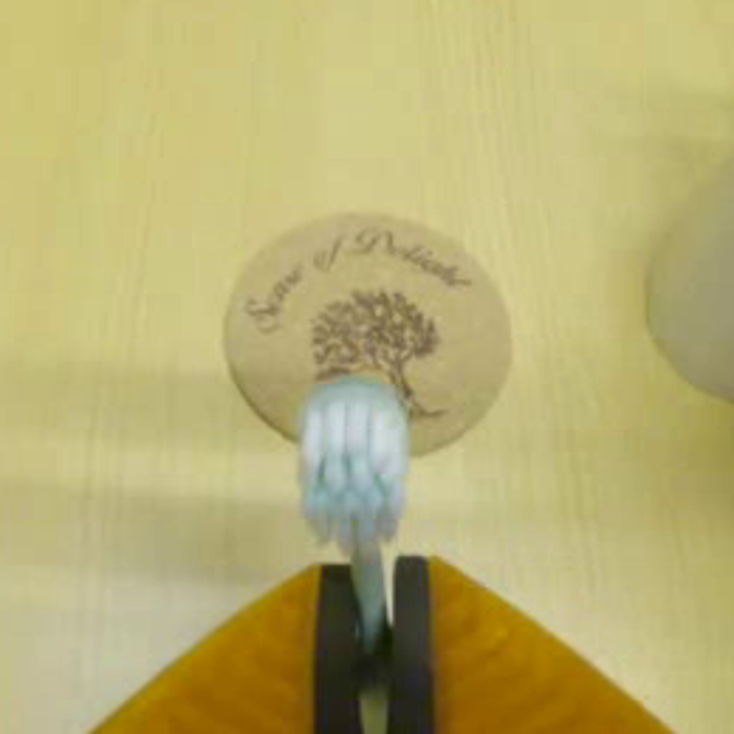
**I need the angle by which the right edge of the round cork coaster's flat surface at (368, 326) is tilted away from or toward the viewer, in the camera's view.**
5 deg away from the viewer

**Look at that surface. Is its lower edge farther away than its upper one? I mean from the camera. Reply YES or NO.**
NO

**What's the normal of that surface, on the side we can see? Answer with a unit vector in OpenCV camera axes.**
x=0.08, y=-0.37, z=-0.92

